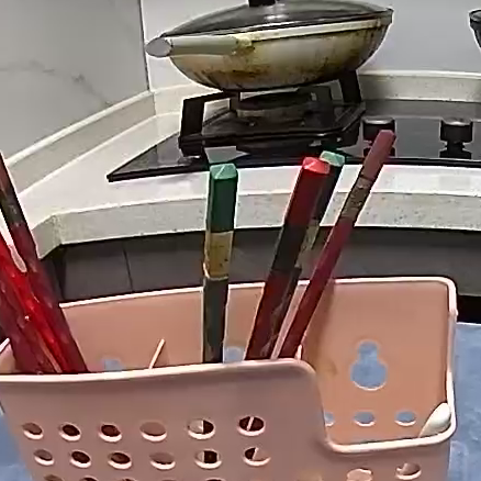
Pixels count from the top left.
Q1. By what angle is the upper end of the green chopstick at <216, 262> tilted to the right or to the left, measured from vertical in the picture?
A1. right by 4 deg

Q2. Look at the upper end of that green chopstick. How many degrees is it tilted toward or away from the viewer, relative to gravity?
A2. toward by 22 deg

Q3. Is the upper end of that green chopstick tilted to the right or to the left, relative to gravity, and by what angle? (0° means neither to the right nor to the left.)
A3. right by 9 deg

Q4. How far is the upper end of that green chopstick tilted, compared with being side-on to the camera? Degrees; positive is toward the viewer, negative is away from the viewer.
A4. 45

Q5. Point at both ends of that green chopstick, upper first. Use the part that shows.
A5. <224, 163> and <212, 362>

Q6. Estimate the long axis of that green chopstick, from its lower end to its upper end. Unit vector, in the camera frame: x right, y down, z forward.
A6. [0.06, -0.74, -0.67]

